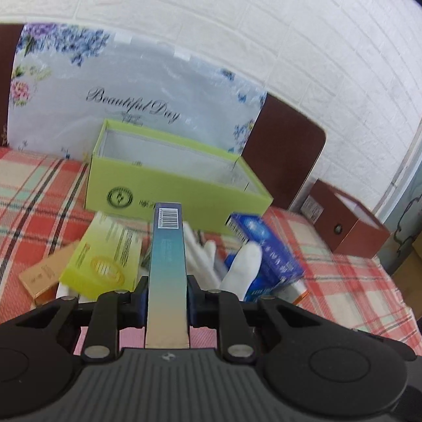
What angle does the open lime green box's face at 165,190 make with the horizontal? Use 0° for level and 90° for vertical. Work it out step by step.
Normal (right, down, forward): x=0.24, y=0.64, z=-0.73
Up: x=0.42, y=-0.76, z=-0.50
Result: 89 degrees
